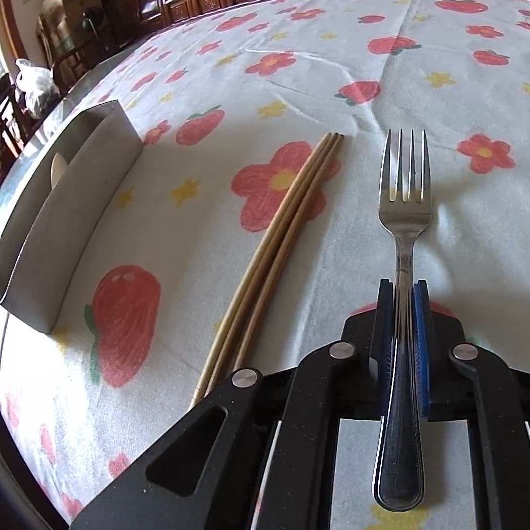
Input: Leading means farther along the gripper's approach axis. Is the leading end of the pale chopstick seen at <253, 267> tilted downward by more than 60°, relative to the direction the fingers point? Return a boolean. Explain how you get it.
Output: Ends: upper <331, 132>; lower <194, 408>
Axis, lower to upper (right, down, forward): (0.44, -0.86, 0.27)
Fingers: (0.40, -0.41, 0.82)
Result: False
